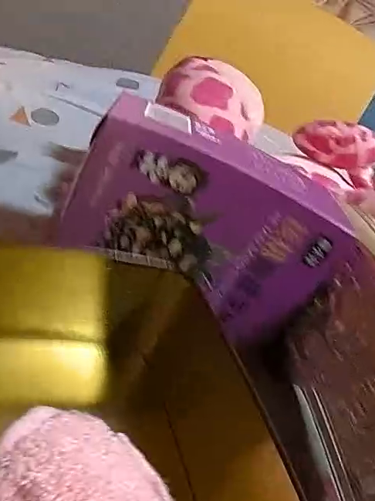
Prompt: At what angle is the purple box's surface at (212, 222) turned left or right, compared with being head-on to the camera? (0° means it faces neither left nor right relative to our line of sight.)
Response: right by 4 degrees

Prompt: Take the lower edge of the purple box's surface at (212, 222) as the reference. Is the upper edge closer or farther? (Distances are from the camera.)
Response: closer

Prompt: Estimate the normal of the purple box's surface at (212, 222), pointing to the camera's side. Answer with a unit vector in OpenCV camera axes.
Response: [0.03, 0.44, -0.90]

